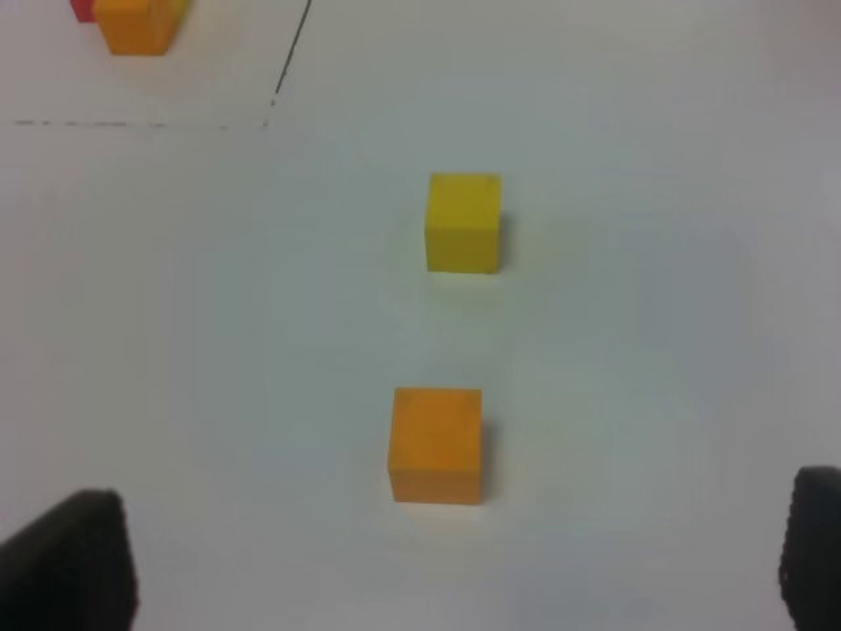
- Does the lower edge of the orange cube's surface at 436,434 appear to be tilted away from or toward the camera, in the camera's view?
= Toward.
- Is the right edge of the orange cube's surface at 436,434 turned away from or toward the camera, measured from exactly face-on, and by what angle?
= Toward by 4 degrees.
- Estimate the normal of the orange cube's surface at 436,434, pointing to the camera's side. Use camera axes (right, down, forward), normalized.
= [-0.08, -0.57, -0.81]
